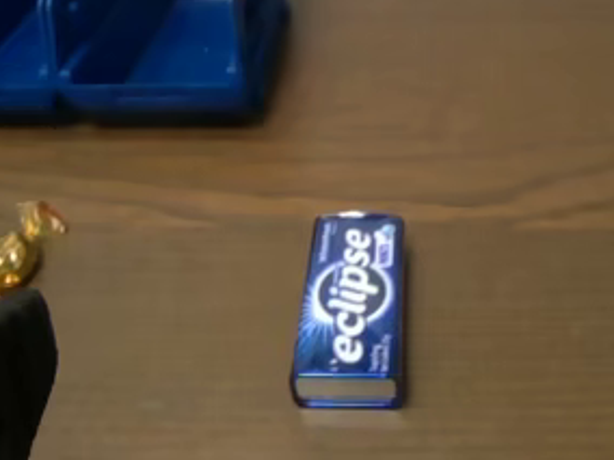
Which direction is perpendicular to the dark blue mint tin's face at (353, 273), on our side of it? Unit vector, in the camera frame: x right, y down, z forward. (-0.10, -0.65, -0.75)
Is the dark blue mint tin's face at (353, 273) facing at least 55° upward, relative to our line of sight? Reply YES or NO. NO
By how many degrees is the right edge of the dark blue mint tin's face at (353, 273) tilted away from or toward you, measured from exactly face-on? Toward by 4°.
